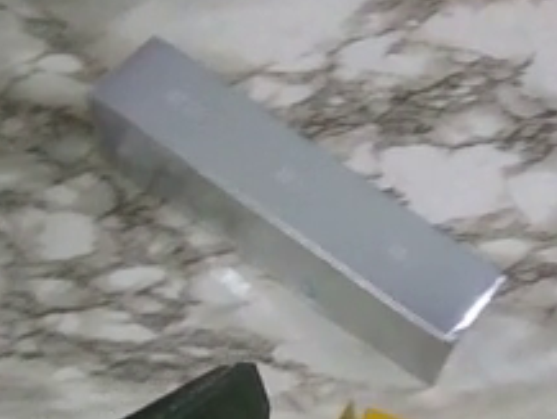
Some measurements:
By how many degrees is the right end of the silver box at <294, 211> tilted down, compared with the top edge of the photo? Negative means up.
36
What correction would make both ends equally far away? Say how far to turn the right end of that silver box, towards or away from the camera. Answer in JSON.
{"turn": "away", "degrees": 15}
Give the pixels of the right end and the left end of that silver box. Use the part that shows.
<465, 334> and <105, 75>
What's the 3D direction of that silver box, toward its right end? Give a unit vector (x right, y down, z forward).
[0.78, 0.57, -0.26]
